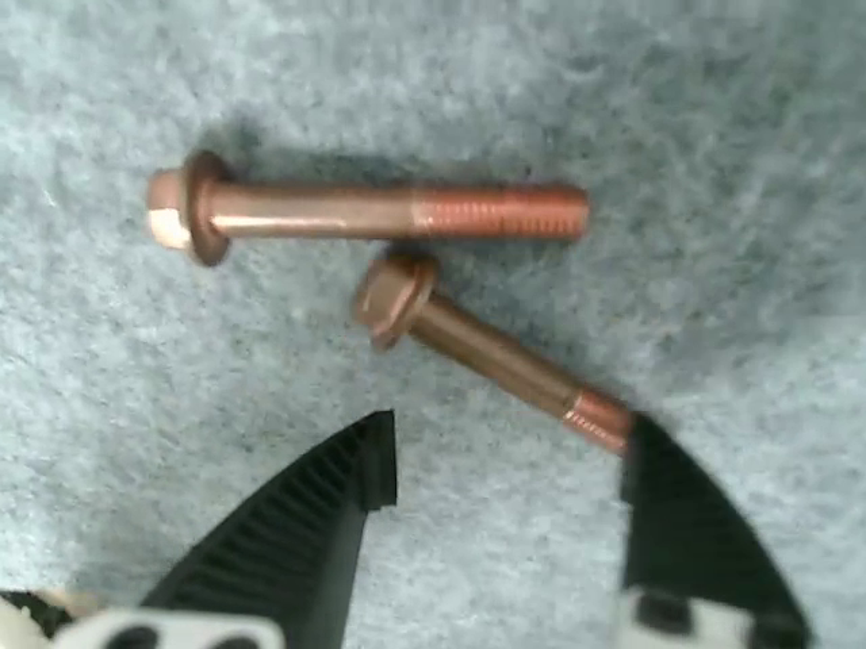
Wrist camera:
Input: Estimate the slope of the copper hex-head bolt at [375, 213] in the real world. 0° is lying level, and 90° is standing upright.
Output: 4°
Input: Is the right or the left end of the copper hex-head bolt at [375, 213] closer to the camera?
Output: the right end
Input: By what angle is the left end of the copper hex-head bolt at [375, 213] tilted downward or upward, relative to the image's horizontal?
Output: upward by 1°
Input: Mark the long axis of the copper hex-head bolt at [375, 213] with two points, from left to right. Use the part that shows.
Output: [147, 208] and [587, 217]
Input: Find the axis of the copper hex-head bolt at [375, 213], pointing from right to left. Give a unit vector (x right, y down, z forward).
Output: x=-1.00, y=-0.03, z=0.07
